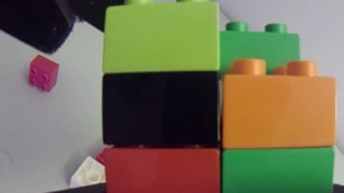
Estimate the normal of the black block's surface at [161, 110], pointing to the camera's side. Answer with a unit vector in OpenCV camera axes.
x=-0.14, y=-0.04, z=-0.99
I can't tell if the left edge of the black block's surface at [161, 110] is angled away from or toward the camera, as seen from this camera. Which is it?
Away.
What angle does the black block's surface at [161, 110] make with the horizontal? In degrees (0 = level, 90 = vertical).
54 degrees.
